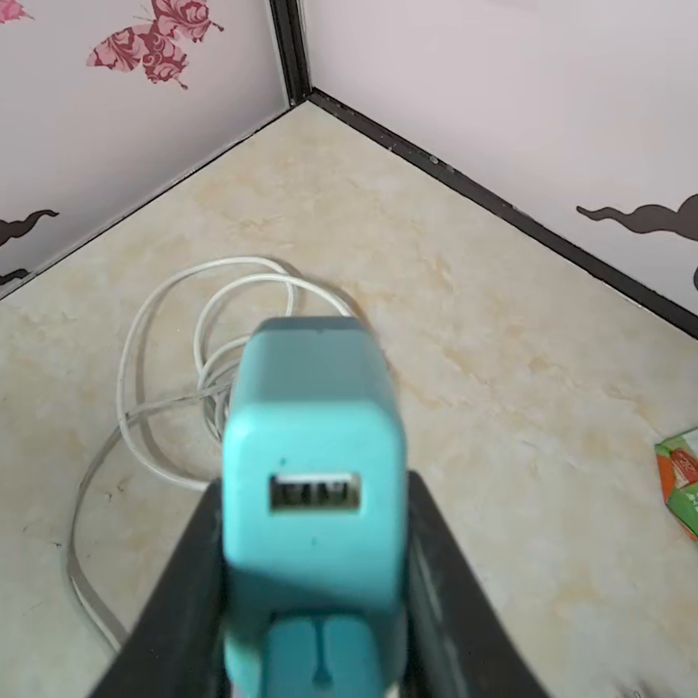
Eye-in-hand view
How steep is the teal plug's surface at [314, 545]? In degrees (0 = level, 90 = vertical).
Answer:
47 deg
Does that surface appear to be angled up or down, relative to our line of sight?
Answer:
down
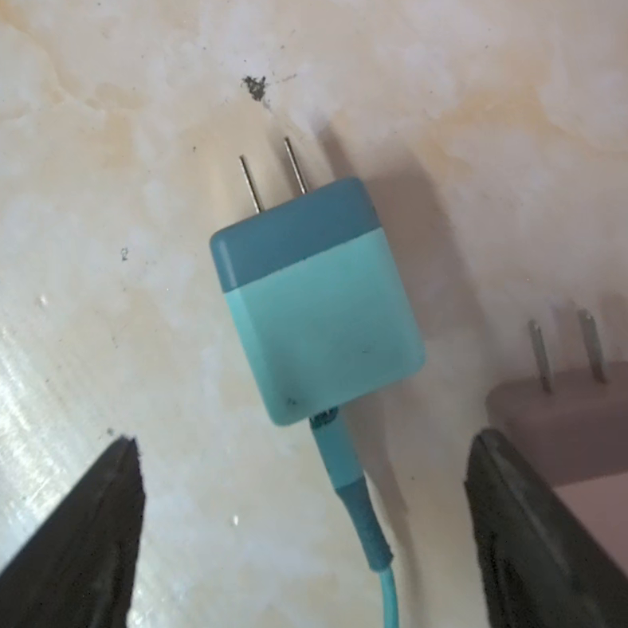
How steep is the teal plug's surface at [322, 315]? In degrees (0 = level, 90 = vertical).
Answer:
4 deg
